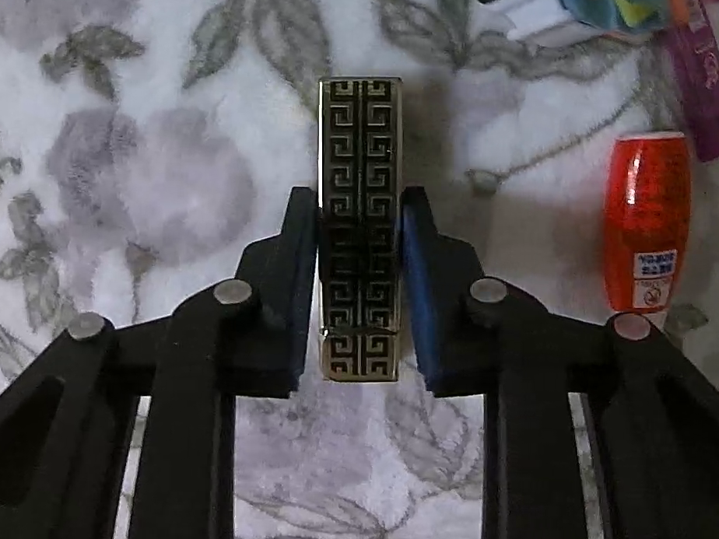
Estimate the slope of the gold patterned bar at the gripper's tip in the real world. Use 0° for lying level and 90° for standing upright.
1°
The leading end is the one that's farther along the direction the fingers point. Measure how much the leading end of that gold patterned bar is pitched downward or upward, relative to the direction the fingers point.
69° up
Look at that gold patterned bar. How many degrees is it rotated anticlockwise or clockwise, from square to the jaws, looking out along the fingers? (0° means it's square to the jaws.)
1° clockwise
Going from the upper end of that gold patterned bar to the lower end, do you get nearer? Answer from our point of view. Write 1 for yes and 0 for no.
0
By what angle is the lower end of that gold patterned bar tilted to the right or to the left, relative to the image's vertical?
1° left
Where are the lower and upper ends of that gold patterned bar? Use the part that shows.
356,381 and 362,78
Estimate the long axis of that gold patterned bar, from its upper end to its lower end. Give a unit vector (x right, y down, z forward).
[-0.02, 0.95, 0.30]
